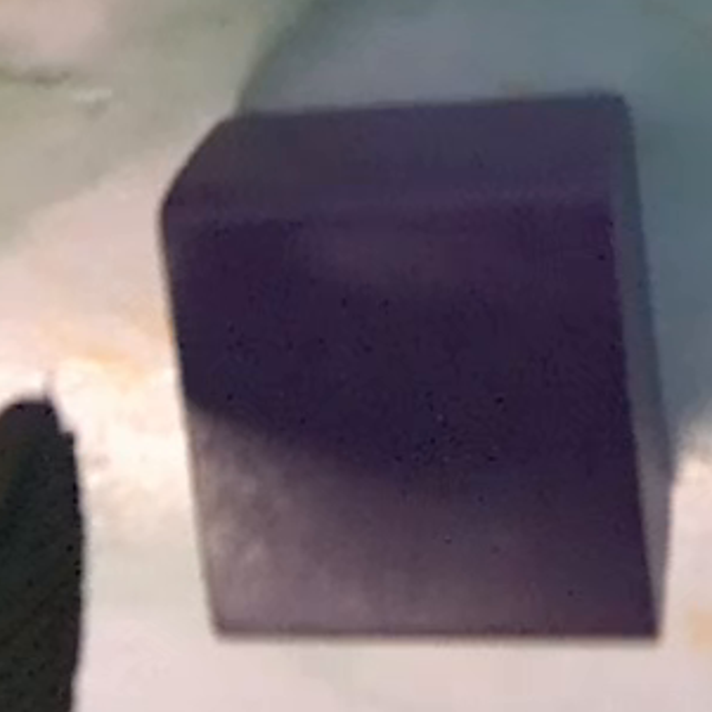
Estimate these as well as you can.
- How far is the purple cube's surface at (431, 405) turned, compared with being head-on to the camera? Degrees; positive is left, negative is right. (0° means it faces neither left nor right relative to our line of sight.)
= 10
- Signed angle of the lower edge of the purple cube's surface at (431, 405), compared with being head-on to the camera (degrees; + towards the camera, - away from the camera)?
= -31
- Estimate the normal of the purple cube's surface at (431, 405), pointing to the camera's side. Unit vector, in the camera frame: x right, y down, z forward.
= [-0.19, 0.48, -0.85]
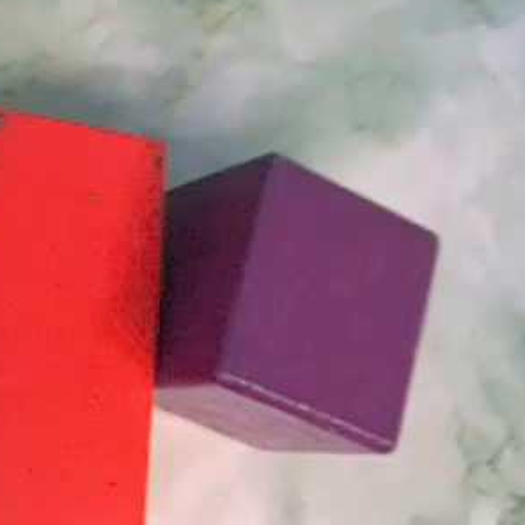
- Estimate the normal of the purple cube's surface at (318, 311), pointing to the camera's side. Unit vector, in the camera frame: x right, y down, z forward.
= [0.57, -0.13, -0.81]
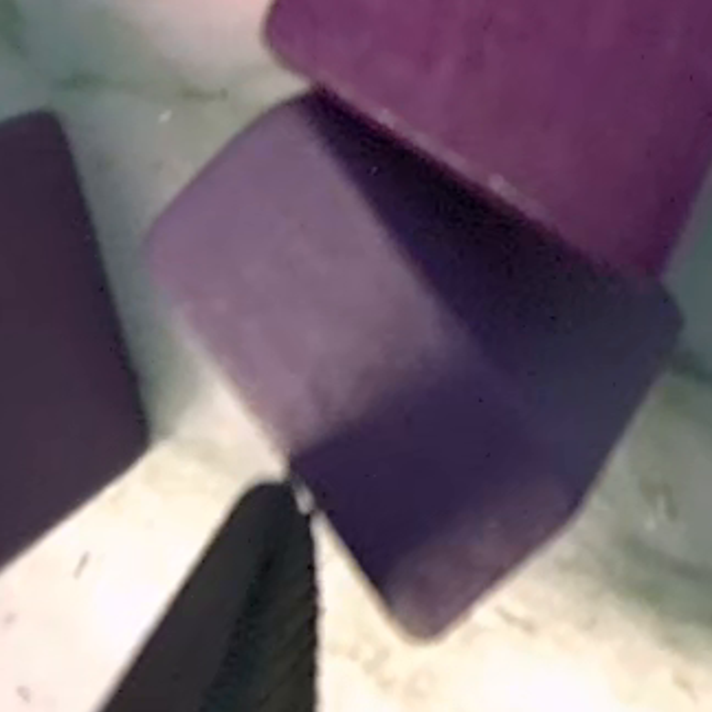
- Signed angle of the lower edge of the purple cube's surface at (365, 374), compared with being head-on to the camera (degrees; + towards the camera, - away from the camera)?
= -19
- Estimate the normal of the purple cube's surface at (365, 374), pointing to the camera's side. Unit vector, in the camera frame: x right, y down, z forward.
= [-0.40, 0.29, -0.87]
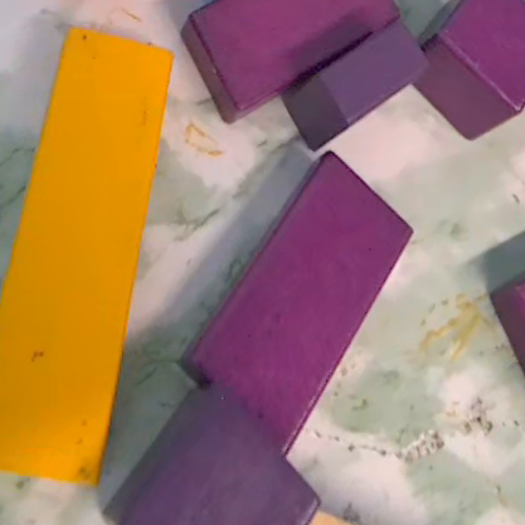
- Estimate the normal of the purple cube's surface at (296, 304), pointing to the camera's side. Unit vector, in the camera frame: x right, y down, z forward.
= [0.31, -0.11, -0.94]
